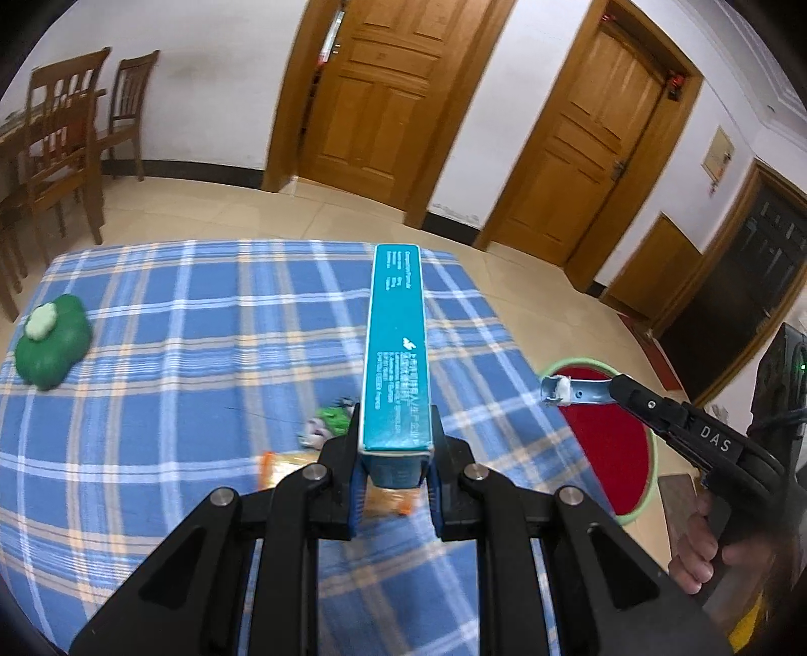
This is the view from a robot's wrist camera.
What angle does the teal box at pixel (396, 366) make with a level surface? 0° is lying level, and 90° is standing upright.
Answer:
8°.
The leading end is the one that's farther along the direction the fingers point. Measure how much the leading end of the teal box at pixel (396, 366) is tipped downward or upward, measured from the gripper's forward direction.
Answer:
Upward by 39°.
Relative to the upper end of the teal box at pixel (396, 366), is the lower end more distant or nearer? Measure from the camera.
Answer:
Nearer.
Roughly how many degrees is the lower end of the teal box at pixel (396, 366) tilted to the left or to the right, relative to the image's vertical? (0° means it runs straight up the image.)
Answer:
To the left by 1°.
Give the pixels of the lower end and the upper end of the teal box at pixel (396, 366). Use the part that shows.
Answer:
(395, 488) and (397, 244)
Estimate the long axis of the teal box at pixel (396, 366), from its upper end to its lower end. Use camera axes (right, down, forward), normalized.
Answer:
(0.01, 0.80, -0.60)
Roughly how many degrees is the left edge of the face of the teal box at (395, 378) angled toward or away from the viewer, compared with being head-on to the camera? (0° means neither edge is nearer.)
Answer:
Toward the viewer by 2°.
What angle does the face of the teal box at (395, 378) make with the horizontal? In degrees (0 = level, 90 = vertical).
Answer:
17°.
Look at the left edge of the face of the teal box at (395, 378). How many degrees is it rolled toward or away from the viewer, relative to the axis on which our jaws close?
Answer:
Toward the viewer by 1°.
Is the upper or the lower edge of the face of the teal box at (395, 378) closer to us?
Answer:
The lower edge.
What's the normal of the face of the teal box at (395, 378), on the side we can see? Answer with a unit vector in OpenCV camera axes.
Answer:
(0.05, -0.61, -0.79)
